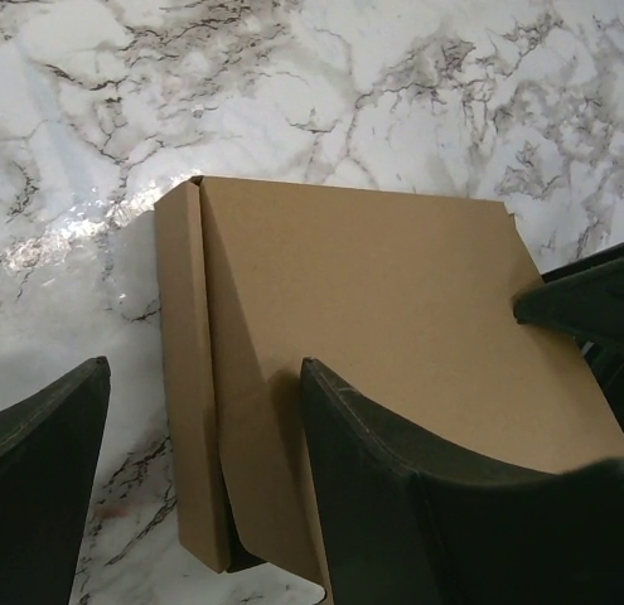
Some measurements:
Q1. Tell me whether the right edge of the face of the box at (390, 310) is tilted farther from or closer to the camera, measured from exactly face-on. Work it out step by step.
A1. Normal (right, down, forward): (0.59, -0.41, -0.70)
Result: Farther from the camera

